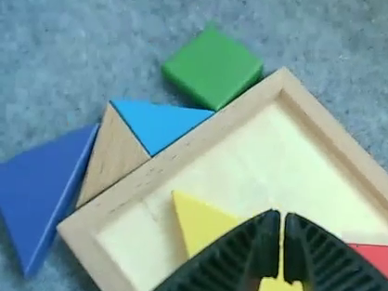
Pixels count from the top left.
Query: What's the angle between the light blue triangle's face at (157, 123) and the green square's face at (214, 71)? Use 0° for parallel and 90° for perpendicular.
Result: 1 degree.
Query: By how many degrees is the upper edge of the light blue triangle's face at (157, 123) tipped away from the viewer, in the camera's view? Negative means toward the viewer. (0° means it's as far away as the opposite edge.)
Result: 25
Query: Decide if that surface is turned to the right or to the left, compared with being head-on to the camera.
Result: Left.
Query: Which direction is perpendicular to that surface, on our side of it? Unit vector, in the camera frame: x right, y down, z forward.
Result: [-0.08, -0.38, -0.92]
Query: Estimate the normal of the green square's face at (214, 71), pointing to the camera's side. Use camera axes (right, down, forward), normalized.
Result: [-0.07, -0.36, -0.93]
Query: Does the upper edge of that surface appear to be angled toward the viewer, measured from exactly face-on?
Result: No.
